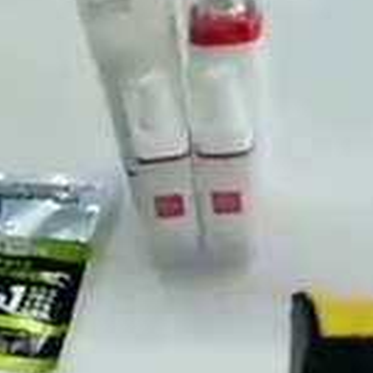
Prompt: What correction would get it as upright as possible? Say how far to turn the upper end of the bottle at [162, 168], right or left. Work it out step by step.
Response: Ends: upper [143, 73]; lower [176, 263]
Axis, lower to upper (right, down, forward): x=-0.13, y=-0.81, z=-0.57
Up: x=-0.10, y=-0.75, z=-0.66
Result: Turn it 1 degree right.

